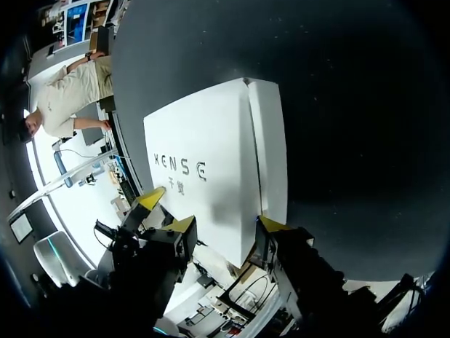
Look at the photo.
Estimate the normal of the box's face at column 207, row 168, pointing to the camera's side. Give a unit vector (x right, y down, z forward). (-0.68, 0.24, -0.69)
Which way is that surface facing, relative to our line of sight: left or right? Left
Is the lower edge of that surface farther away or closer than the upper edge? Farther away
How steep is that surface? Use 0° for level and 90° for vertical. 9°
